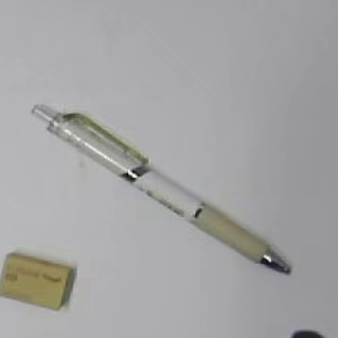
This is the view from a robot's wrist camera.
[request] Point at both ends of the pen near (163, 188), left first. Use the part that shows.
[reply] (37, 103) and (289, 272)
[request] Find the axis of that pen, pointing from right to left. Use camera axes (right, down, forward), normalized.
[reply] x=-0.83, y=-0.56, z=-0.01
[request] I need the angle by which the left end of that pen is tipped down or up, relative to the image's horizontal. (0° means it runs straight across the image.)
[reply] Up by 34 degrees.
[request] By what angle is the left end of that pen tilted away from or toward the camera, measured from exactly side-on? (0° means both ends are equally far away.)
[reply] Toward the camera by 1 degree.
